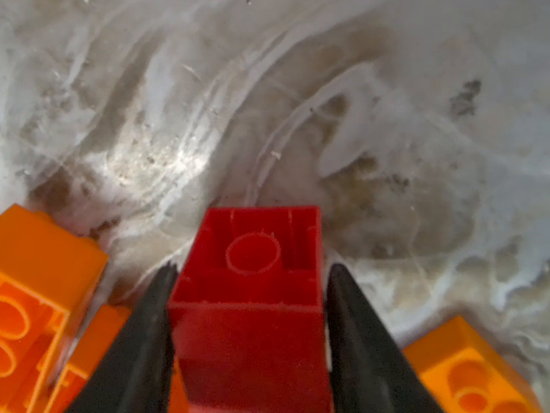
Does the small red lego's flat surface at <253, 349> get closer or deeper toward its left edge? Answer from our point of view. Deeper
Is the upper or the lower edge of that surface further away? The lower edge
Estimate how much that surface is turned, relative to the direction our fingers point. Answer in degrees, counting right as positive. -9
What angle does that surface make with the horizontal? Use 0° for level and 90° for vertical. 1 degree
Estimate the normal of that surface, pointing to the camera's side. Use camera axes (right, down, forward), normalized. (-0.09, 0.57, -0.82)
